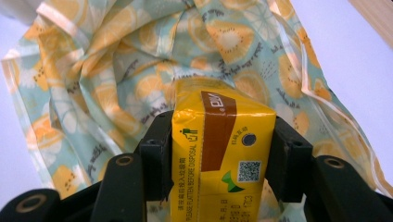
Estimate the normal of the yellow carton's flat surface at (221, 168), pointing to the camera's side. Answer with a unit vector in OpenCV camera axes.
(0.08, 0.25, -0.96)
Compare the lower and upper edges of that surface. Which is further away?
The lower edge
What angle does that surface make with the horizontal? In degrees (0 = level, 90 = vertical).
26 degrees
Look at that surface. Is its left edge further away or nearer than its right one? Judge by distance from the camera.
Nearer
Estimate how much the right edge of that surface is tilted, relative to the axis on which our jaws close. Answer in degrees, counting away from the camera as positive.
4
